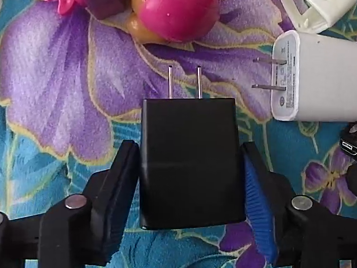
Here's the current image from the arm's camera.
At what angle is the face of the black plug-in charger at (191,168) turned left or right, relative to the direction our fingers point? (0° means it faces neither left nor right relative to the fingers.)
right by 2°
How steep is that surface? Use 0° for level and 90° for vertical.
11°
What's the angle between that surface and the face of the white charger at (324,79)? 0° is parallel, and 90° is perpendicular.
10°
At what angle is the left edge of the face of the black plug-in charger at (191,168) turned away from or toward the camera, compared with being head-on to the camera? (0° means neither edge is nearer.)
toward the camera by 4°
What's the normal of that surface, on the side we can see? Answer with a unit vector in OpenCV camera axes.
[0.02, -0.06, -1.00]
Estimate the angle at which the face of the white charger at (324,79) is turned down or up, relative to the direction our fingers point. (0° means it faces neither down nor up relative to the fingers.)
up by 23°
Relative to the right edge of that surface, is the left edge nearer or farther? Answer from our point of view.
nearer
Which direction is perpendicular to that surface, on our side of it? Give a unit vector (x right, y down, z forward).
[0.12, 0.08, -0.99]
